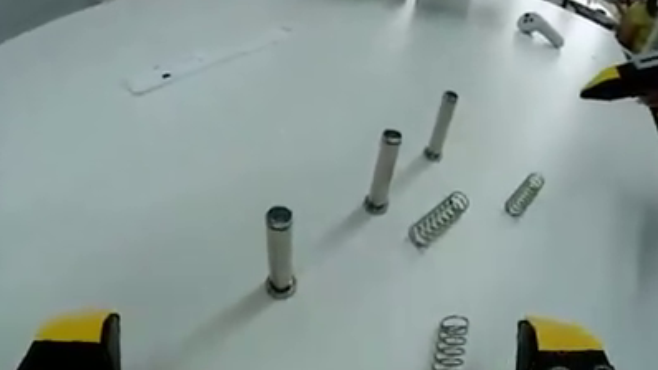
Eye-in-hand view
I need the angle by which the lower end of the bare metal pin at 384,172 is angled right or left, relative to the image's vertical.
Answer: 12° left
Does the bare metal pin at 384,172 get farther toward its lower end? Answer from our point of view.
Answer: yes
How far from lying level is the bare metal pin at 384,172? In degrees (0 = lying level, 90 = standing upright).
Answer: 89°
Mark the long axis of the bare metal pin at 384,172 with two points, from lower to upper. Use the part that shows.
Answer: 374,214 and 392,129
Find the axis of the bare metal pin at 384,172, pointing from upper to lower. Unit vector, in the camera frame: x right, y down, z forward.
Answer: x=-0.07, y=0.73, z=0.68
